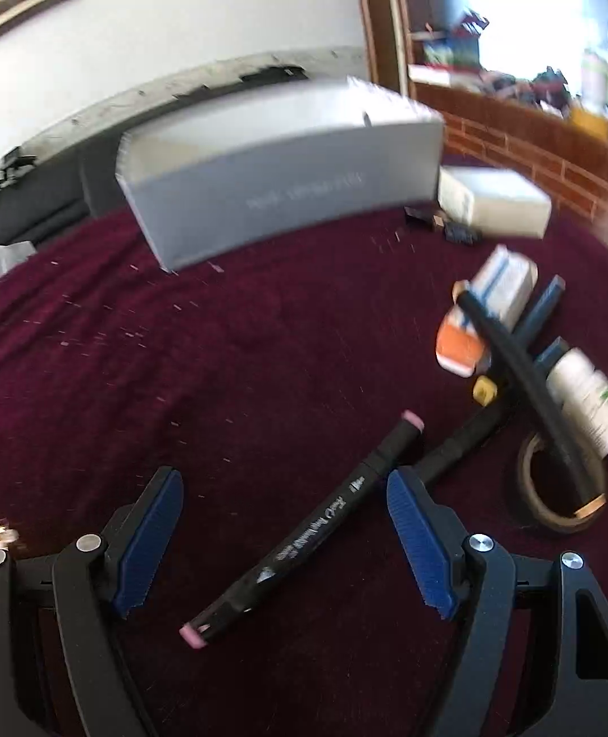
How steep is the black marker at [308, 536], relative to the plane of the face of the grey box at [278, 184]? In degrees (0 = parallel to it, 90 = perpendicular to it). 24°.
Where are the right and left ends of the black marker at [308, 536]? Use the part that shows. [419, 418] and [185, 640]
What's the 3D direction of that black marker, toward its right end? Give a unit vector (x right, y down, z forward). [0.70, -0.59, 0.39]
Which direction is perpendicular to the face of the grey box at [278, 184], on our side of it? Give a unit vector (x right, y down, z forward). [0.36, 0.80, -0.47]
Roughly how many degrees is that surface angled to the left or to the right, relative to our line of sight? Right by 21°.
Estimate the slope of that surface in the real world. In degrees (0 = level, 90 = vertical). 80°.
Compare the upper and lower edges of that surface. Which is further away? Lower.
